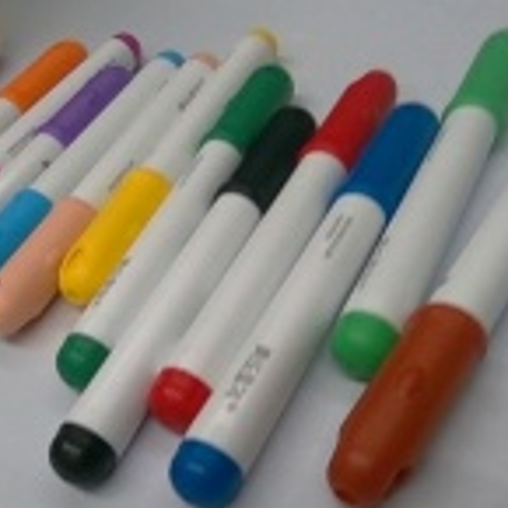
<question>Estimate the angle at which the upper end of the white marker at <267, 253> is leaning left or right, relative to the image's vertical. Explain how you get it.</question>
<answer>Ends: upper <386, 73>; lower <158, 420>
Result: Right by 33°</answer>
